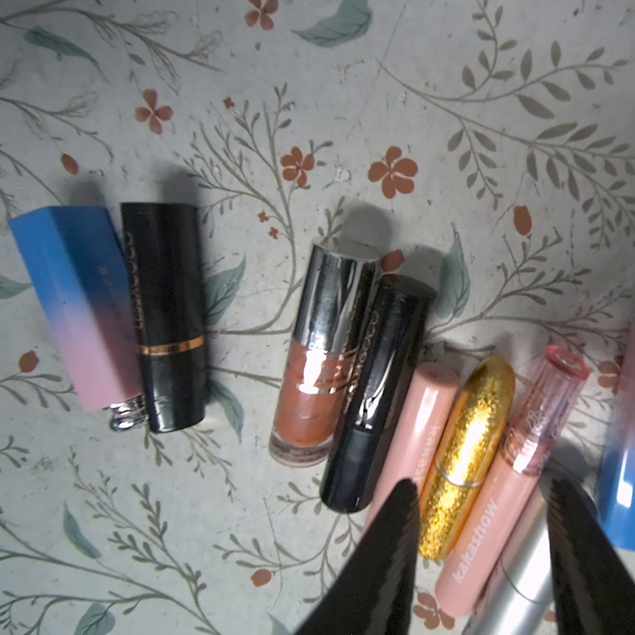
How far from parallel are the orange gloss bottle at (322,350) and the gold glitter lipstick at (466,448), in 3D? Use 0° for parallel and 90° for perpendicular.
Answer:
2°
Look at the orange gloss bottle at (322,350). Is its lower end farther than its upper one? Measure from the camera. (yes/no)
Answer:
Yes
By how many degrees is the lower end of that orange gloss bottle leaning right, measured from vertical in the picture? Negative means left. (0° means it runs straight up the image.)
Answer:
-15
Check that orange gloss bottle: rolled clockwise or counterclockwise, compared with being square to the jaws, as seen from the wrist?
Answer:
Clockwise
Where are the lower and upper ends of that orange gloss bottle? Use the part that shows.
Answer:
(291,464) and (350,249)
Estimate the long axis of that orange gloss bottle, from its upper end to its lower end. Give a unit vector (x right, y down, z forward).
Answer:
[-0.23, 0.91, 0.34]
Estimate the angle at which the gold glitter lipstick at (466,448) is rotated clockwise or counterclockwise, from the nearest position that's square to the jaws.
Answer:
Clockwise by 20°
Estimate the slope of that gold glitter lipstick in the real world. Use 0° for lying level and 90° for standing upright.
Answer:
0°
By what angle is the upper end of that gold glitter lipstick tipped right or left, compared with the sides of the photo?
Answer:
Right by 20°
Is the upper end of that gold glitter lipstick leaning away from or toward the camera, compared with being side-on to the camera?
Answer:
Toward the camera
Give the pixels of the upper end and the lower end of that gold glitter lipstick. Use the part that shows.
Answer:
(499,356) and (426,559)
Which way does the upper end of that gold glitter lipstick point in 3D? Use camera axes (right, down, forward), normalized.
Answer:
[0.22, -0.90, -0.38]
